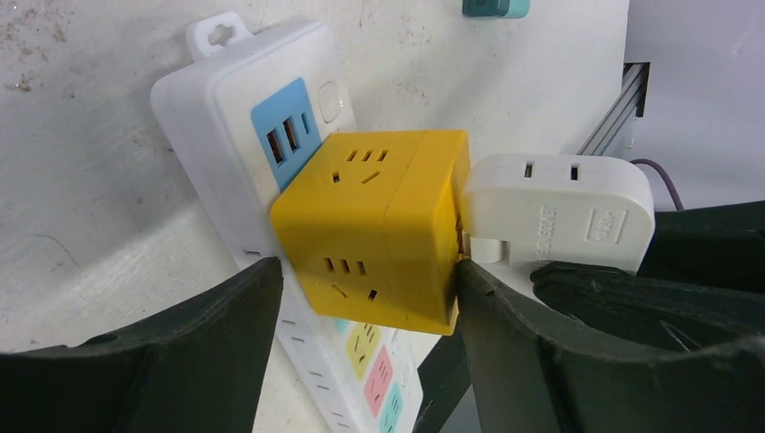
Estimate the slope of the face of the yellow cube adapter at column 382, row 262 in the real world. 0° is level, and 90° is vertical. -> 65°.
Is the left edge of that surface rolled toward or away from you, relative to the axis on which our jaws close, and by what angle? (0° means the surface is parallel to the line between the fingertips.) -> 18° away.
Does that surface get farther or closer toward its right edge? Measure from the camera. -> Closer.
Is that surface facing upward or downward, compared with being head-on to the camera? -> Down.
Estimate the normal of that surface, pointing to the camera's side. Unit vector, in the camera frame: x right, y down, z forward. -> [-0.32, 0.60, -0.73]
